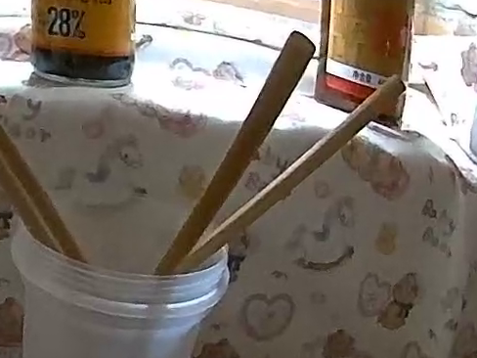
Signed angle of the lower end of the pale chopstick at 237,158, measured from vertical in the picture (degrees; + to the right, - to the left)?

-31

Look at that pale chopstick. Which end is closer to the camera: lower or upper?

upper

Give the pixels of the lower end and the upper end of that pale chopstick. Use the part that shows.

159,276 and 305,36

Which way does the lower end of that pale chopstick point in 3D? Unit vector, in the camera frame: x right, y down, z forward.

x=-0.41, y=0.57, z=0.71

